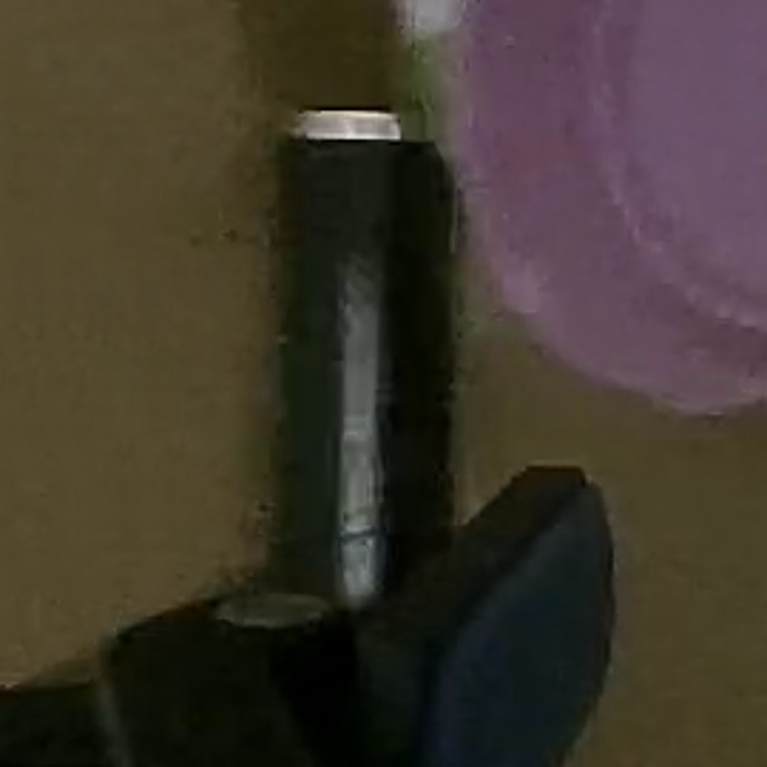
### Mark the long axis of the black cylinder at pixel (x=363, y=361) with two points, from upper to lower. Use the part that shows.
(x=380, y=110) and (x=352, y=611)

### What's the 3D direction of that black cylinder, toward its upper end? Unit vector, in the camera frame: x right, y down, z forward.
x=0.07, y=-0.99, z=-0.13

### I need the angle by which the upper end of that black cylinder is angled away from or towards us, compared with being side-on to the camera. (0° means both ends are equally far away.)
Towards by 7 degrees.

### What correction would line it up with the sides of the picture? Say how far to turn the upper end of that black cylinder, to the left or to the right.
Turn it left by 3 degrees.

